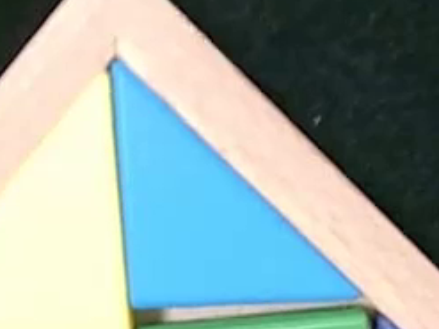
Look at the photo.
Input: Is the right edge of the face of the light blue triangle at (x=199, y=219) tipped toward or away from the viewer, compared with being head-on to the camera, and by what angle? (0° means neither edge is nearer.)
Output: 2 deg away
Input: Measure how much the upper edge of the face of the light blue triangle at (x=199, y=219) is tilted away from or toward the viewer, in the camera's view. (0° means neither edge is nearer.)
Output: 6 deg toward
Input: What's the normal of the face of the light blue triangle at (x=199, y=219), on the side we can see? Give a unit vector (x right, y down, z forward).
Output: [0.05, 0.04, -1.00]
